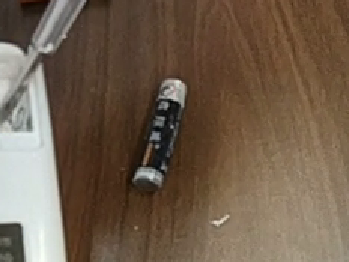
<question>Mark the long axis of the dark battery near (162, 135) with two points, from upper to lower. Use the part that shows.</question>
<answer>(176, 79) and (146, 191)</answer>
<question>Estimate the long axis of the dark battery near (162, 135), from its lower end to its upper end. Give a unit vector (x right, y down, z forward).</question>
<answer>(0.21, -0.83, 0.53)</answer>
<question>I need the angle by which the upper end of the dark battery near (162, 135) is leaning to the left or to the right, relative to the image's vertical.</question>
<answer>15° right.</answer>
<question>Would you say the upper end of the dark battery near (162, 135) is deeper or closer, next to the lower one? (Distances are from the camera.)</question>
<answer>Deeper.</answer>
